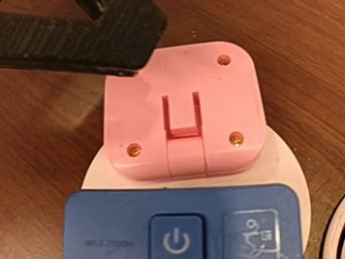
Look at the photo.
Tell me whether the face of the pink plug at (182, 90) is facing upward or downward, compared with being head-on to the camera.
upward

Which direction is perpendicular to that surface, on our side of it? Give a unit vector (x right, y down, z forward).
[-0.12, -0.34, -0.93]

